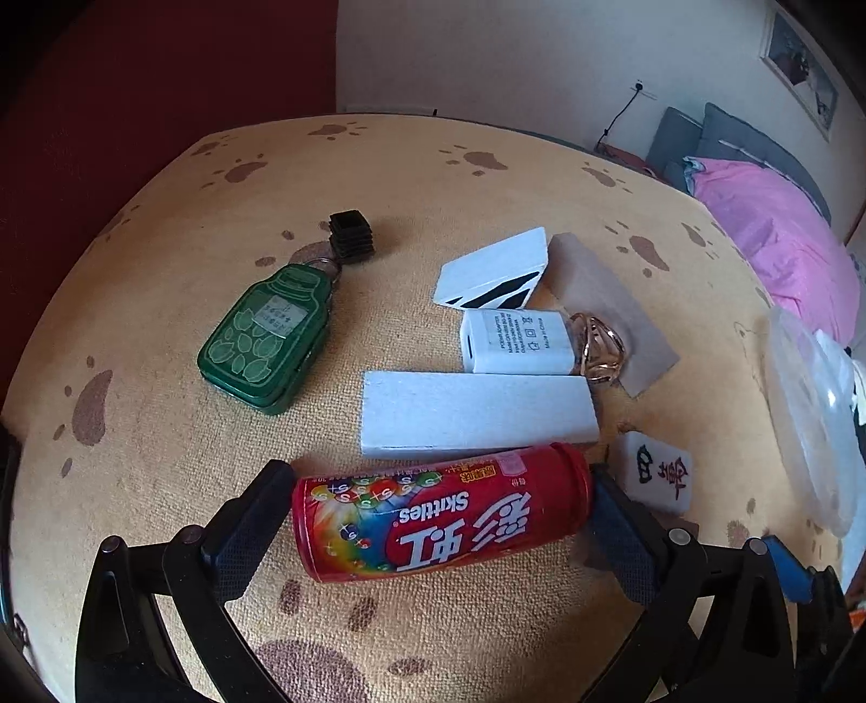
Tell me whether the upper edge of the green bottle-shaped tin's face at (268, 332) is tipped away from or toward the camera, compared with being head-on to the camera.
away from the camera
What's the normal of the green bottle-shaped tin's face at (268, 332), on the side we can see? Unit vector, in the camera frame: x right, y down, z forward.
(0.12, -0.54, -0.84)
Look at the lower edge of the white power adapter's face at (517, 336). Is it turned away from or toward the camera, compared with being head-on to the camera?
toward the camera
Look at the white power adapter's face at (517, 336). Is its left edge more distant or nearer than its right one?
nearer
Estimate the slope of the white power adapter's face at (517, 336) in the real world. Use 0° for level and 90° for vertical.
2 deg
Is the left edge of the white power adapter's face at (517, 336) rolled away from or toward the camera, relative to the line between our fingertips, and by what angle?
toward the camera by 4 deg
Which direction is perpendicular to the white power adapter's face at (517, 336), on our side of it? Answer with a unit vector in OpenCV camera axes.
(0.09, -0.54, -0.83)
